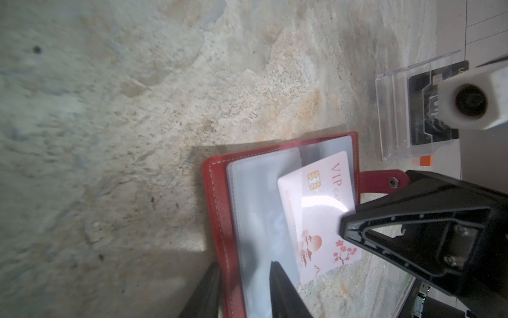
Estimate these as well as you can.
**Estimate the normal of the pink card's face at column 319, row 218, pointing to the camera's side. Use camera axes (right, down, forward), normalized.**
(0.45, 0.08, -0.89)

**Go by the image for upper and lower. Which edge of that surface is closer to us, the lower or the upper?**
The upper edge

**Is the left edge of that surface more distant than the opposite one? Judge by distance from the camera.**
No

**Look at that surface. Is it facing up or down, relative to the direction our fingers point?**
Up

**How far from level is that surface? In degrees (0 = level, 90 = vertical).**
13 degrees

